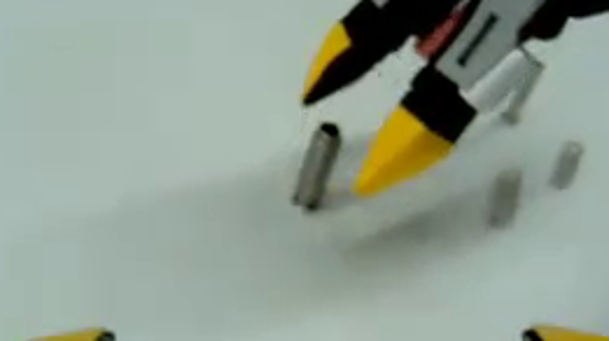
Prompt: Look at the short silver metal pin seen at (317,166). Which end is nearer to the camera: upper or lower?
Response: upper

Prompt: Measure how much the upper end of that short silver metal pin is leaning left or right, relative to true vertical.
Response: right by 1 degree

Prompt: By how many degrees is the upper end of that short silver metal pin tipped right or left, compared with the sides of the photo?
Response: right by 20 degrees

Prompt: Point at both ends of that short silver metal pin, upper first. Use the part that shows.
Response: (332,124) and (302,209)

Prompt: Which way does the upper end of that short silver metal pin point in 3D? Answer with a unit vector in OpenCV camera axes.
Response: [0.23, -0.68, -0.70]

